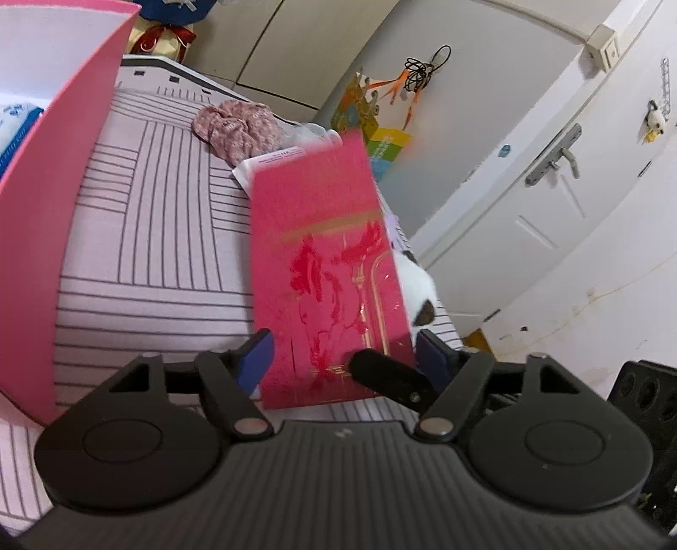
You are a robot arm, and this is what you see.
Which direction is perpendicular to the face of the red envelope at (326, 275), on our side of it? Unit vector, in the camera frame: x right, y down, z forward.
(-0.23, -0.33, -0.92)

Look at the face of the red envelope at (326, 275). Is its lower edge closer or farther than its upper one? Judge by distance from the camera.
closer

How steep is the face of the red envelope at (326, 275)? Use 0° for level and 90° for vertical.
55 degrees

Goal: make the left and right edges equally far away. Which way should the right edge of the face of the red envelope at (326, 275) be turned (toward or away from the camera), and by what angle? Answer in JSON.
{"turn": "away", "degrees": 16}

